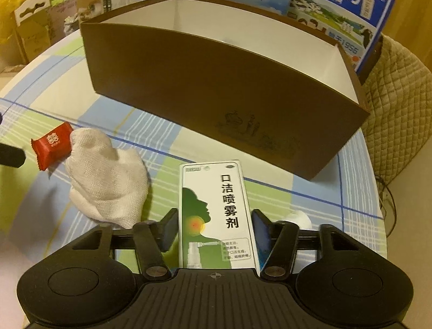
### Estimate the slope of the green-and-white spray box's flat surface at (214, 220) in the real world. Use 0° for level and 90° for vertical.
11 degrees

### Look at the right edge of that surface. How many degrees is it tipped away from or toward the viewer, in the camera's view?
3 degrees toward

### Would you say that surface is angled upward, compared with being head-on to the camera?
yes

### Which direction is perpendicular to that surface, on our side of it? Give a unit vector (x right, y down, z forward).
x=-0.04, y=-0.60, z=-0.80

